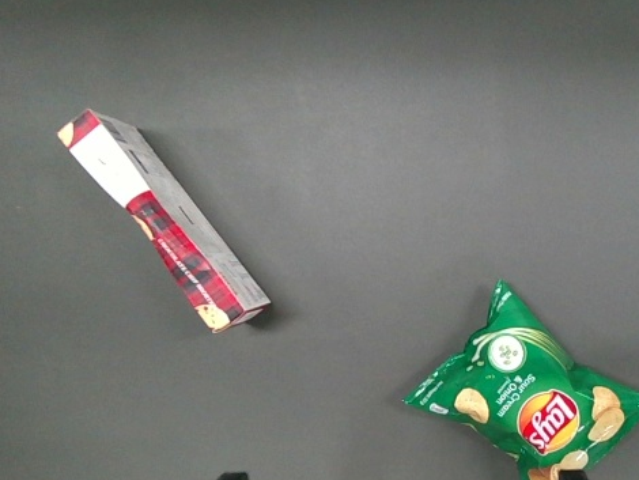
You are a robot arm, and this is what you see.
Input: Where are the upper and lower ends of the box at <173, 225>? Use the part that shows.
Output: <86, 110> and <246, 322>
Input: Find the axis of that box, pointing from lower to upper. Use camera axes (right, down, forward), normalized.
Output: [-0.58, -0.81, 0.14]
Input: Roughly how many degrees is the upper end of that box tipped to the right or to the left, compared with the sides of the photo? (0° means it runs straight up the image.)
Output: 37 deg to the left
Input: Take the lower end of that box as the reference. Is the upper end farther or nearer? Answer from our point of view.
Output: Farther
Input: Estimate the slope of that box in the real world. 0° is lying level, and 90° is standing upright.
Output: 1 deg
